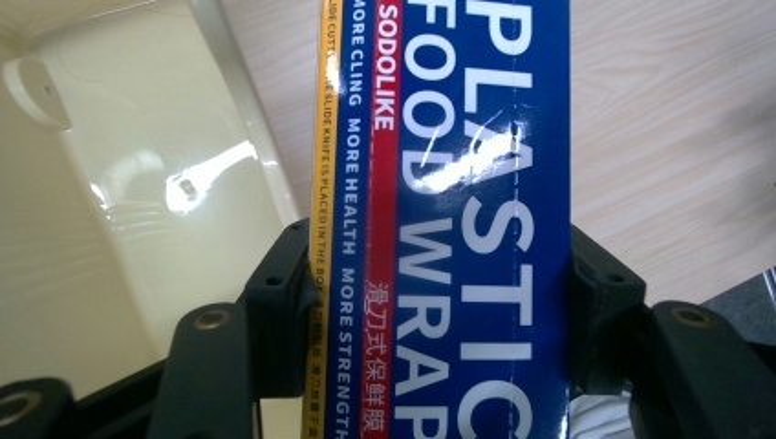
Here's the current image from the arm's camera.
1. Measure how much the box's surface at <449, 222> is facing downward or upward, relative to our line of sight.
Up by 4°.
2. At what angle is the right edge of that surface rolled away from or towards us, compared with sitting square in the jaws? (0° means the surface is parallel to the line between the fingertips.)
Away by 4°.
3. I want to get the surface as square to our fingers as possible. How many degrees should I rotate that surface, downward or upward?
Turn it down by 23°.
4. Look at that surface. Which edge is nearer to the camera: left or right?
Left.
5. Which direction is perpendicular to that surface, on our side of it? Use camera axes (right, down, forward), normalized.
x=0.07, y=-0.08, z=-0.99
